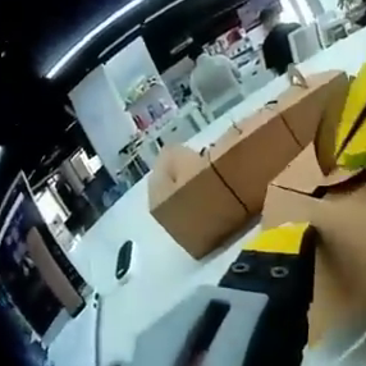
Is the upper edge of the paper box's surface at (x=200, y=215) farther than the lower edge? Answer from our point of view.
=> No
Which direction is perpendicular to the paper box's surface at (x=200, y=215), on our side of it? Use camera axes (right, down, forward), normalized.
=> [-0.02, 0.33, -0.94]
